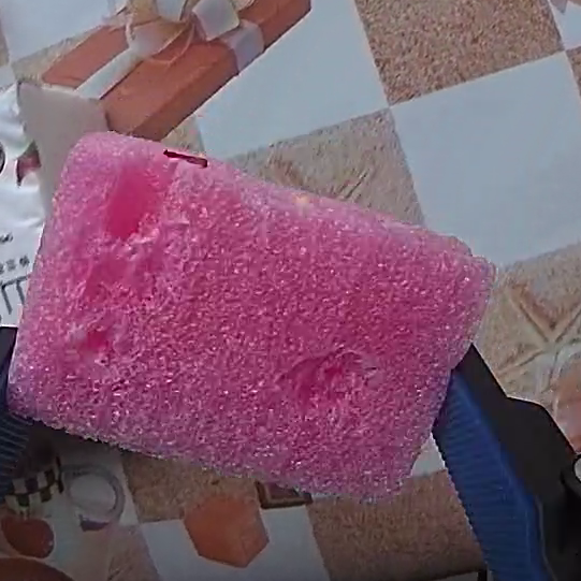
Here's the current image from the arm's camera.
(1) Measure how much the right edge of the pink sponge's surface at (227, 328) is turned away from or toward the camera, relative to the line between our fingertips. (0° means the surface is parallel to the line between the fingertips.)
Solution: Away by 2 degrees.
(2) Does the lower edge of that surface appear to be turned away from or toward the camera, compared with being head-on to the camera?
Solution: Away.
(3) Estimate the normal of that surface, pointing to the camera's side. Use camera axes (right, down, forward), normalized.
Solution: (0.12, 0.17, -0.98)
